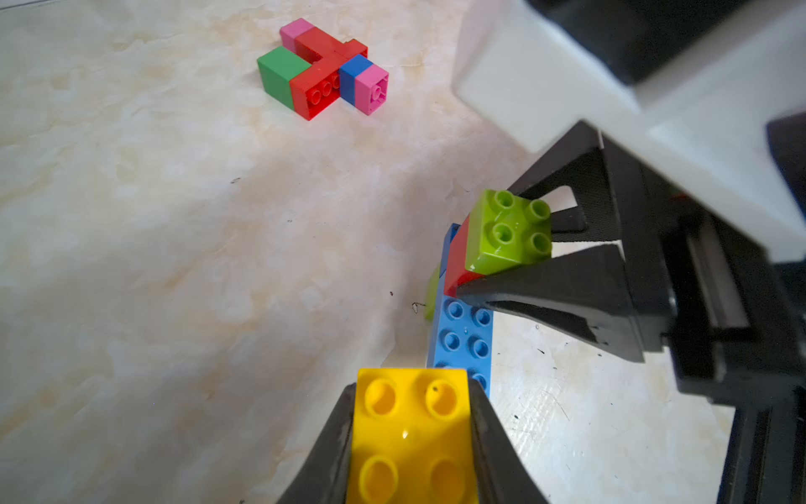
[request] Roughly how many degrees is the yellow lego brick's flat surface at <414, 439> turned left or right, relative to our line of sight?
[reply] right by 4°
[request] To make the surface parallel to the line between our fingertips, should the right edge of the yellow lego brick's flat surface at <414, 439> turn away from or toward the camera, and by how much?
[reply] turn it toward the camera by 3°
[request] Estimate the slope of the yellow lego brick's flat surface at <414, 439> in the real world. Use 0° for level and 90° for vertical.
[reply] 9°
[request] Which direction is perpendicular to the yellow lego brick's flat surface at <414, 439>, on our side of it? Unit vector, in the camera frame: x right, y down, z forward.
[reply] [0.04, -0.47, -0.88]
